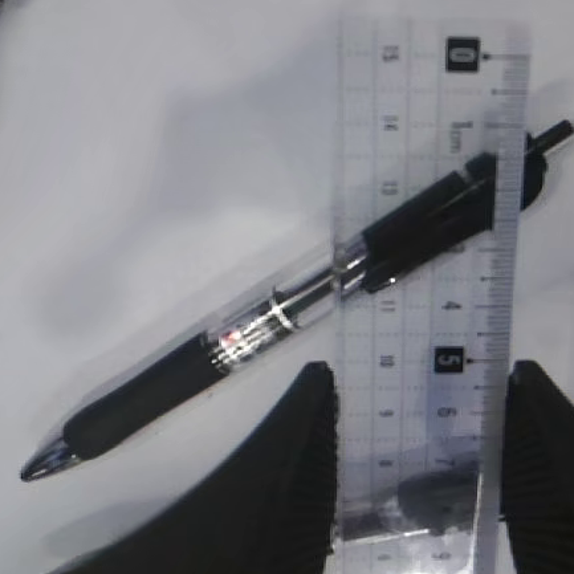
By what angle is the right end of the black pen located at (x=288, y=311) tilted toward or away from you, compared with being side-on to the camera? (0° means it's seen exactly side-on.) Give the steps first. Ends: right (x=507, y=175); left (x=21, y=477)
Axis, left to right (right, down, forward): [0.81, -0.52, -0.27]
Result: toward by 20°
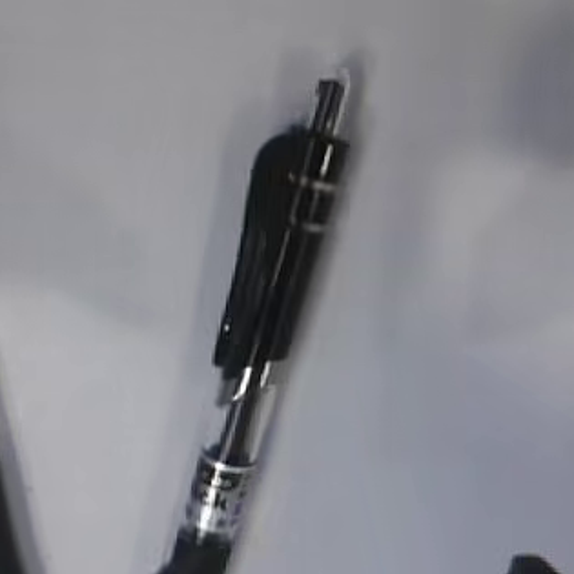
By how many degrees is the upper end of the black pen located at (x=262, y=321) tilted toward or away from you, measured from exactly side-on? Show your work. Ends: upper (x=325, y=73); lower (x=200, y=561)
Axis, lower to upper (right, down, forward): [0.25, -0.95, -0.20]
Result: toward by 15°
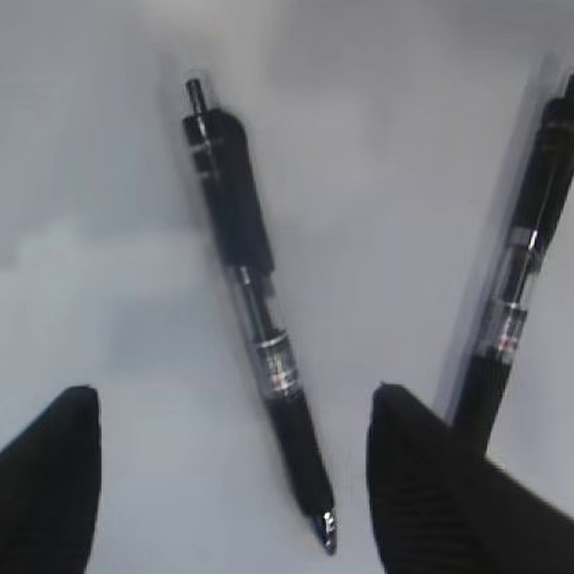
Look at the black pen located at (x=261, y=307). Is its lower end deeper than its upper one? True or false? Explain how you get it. Ends: lower (x=325, y=555); upper (x=201, y=76)
Axis, upper to lower (right, down, forward): [0.23, 0.94, 0.24]
Result: true
